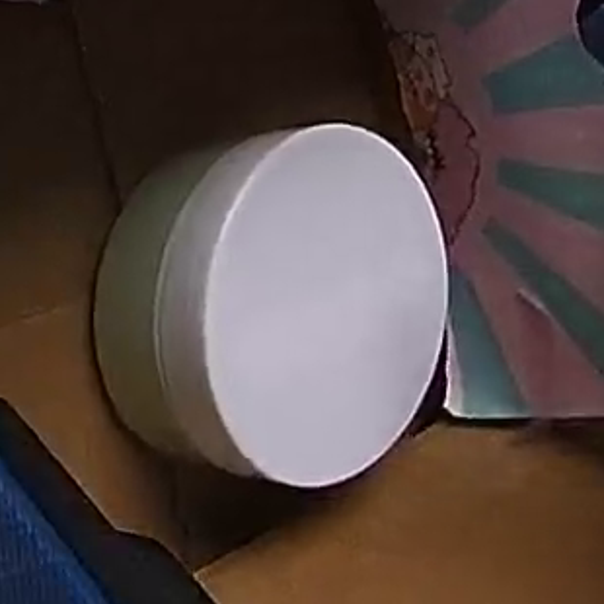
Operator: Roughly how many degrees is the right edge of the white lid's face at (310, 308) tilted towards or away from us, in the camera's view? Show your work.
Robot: Normal (right, down, forward): [0.62, 0.04, -0.78]
Result: 39 degrees away from us
